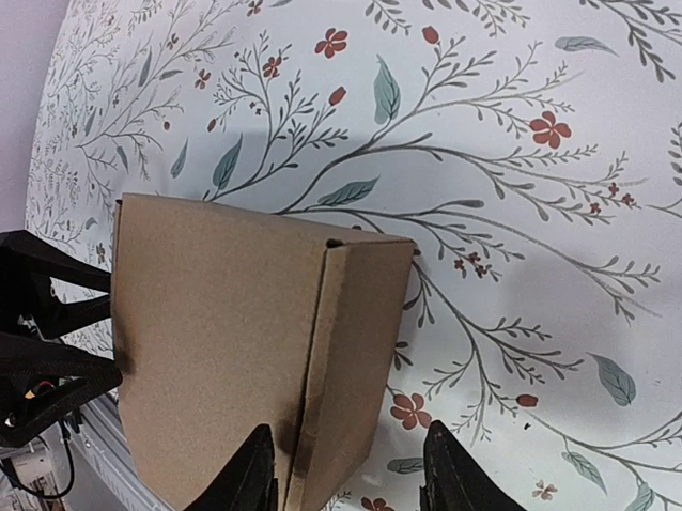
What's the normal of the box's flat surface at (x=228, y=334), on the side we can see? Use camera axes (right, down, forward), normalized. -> x=-0.46, y=0.05, z=-0.89
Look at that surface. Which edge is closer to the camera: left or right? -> right
